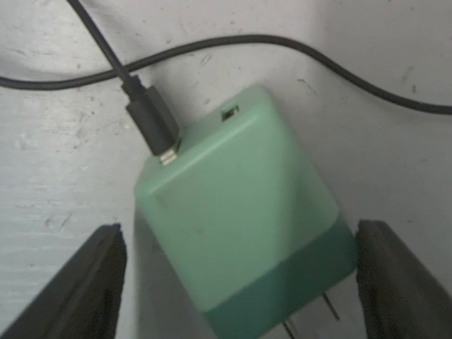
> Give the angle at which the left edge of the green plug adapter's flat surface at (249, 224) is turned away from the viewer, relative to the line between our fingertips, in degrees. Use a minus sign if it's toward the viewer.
-1
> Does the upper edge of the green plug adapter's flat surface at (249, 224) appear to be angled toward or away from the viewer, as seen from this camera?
toward
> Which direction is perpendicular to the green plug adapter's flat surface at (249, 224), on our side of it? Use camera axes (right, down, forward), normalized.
[0.07, 0.35, -0.94]
